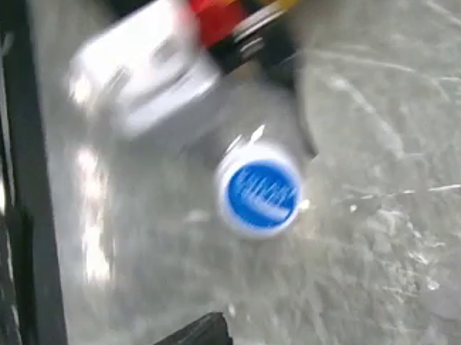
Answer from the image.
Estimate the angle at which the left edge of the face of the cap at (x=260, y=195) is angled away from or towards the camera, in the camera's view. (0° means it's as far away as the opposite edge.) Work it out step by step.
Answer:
Normal (right, down, forward): (0.02, 0.08, -1.00)
Result: towards by 4°
